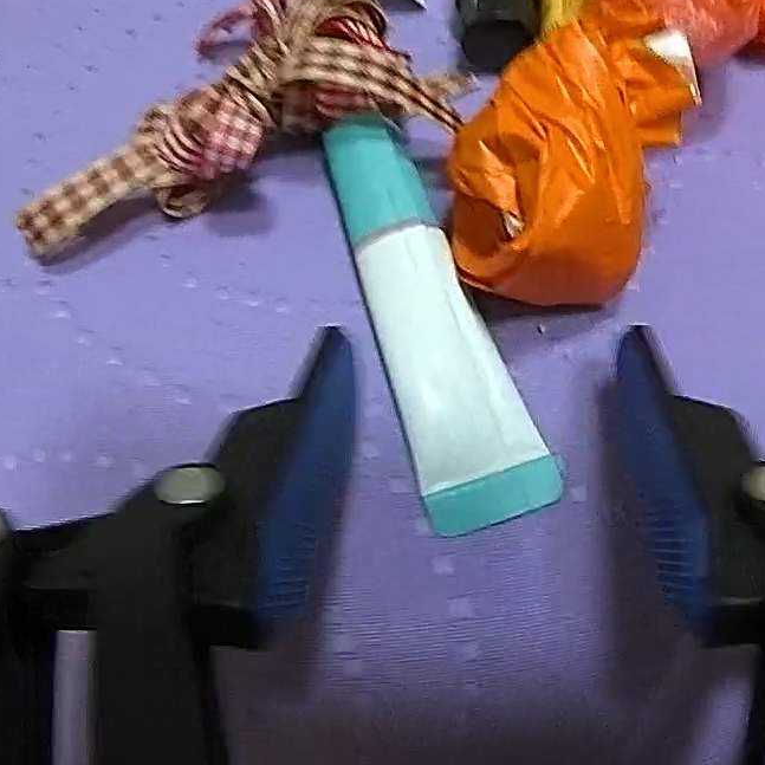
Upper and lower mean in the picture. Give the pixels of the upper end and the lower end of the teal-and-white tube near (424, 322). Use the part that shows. (351, 118) and (504, 523)
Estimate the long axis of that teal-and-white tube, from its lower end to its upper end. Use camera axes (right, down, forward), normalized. x=-0.30, y=-0.91, z=0.30
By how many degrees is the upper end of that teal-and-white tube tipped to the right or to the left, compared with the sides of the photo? 21° to the left
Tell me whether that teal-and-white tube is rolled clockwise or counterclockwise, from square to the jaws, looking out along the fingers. Counterclockwise
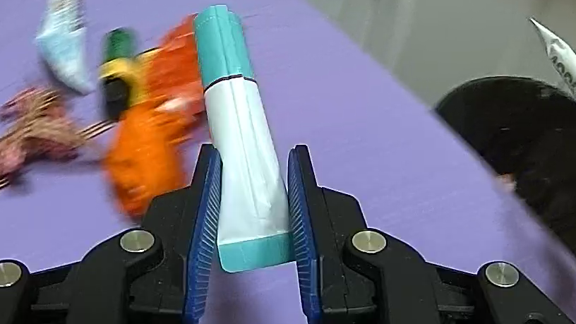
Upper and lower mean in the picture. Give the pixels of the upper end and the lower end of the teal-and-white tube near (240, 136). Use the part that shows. (213, 5) and (269, 266)
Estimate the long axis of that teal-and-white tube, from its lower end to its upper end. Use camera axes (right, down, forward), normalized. x=-0.24, y=-0.90, z=0.37
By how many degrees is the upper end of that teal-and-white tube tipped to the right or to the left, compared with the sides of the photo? 12° to the left
